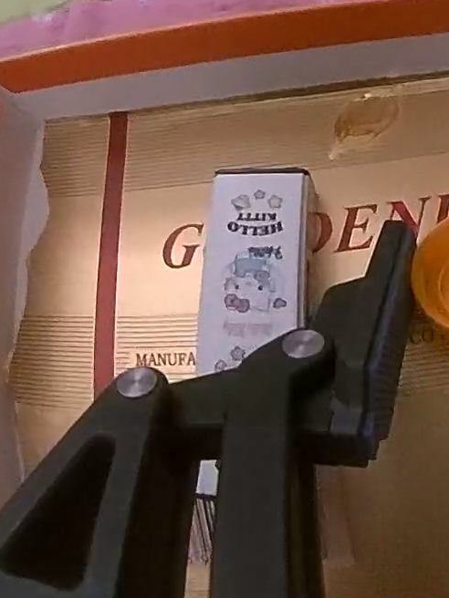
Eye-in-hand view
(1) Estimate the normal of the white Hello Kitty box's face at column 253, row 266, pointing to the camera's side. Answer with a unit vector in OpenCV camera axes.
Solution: [-0.31, -0.28, -0.91]
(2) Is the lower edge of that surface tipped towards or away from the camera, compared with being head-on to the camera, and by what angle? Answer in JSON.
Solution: {"direction": "towards", "degrees": 20}
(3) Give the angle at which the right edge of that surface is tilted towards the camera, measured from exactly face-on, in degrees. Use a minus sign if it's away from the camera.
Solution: 16
